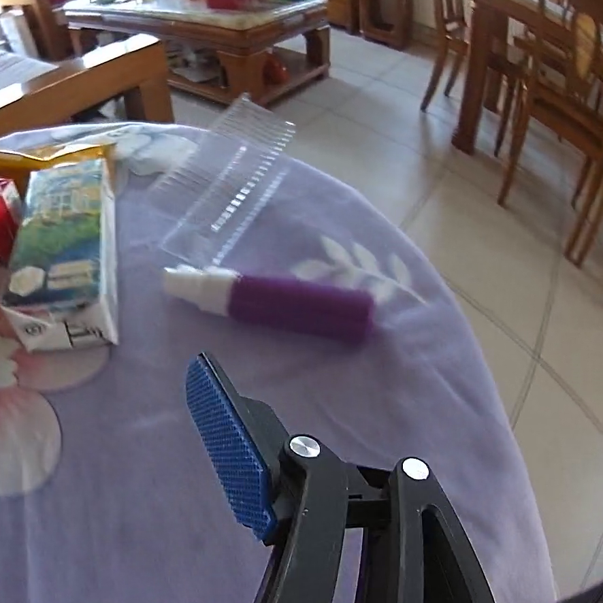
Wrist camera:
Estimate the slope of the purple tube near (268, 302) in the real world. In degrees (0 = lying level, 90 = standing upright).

2 degrees

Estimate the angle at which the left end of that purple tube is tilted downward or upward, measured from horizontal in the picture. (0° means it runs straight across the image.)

Upward by 12 degrees

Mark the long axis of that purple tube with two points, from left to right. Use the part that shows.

(163, 280) and (372, 325)

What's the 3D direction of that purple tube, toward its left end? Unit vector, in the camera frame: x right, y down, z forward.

(-0.98, -0.21, 0.05)

